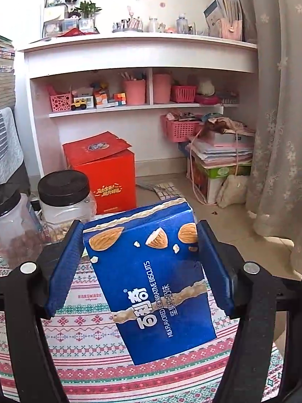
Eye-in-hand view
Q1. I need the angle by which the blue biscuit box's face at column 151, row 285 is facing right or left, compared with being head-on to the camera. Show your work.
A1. Normal (right, down, forward): (0.18, 0.04, -0.98)
Result: 11° right

